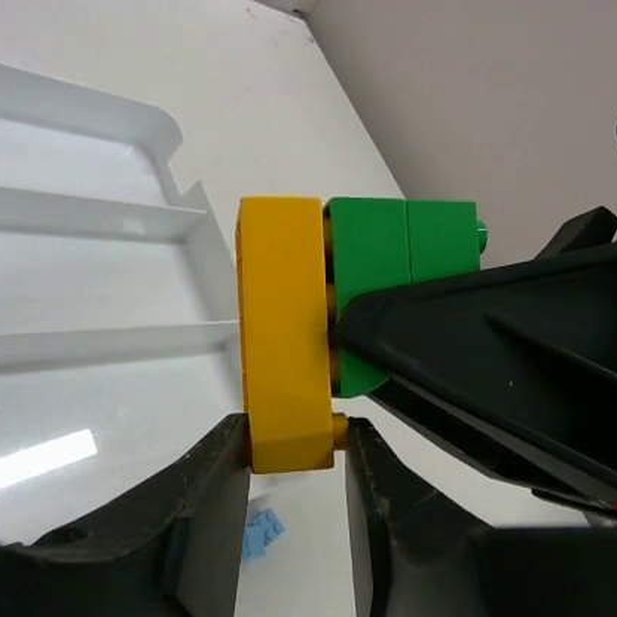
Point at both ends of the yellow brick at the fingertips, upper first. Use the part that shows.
(277, 197) and (292, 471)
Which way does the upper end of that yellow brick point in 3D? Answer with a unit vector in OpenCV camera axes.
(-0.05, -1.00, 0.07)
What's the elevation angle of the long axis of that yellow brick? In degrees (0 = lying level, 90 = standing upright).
24 degrees
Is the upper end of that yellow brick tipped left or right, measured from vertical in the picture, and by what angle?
3 degrees left
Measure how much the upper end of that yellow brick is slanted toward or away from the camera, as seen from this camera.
2 degrees away
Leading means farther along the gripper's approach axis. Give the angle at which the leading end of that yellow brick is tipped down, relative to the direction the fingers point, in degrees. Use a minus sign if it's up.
-40
